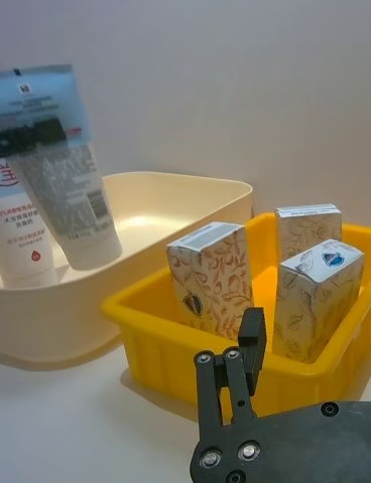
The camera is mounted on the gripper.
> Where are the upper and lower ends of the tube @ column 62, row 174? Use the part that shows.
column 23, row 66 and column 95, row 268
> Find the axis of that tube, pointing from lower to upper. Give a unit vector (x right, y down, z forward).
[-0.18, -0.88, -0.44]
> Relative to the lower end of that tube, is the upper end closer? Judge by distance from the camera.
Yes.
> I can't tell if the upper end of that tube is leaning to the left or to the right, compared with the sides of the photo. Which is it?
Left.
